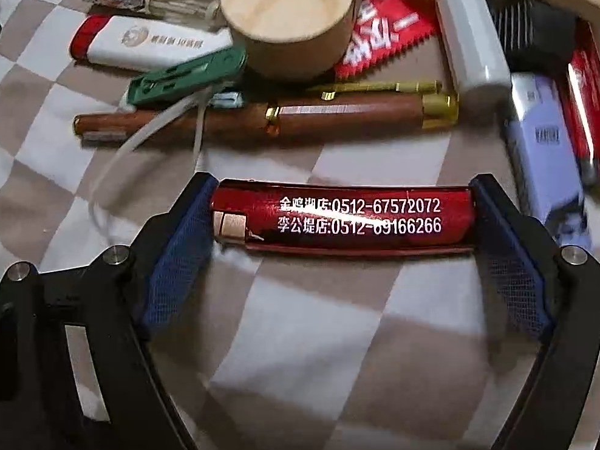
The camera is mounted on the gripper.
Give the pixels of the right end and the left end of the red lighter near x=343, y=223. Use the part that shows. x=476, y=219 and x=210, y=215
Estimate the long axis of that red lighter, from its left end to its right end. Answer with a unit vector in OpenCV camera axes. (1.00, 0.04, -0.09)
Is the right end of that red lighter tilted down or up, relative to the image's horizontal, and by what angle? 1° down
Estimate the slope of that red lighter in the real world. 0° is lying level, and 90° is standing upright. 1°
